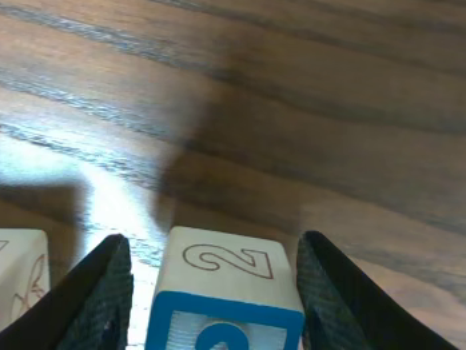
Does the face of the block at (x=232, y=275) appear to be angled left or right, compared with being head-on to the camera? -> right
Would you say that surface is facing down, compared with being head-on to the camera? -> no
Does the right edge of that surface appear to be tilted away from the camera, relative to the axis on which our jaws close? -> yes
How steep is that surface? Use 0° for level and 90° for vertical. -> 89 degrees
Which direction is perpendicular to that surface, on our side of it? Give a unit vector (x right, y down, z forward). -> [0.19, -0.94, -0.28]
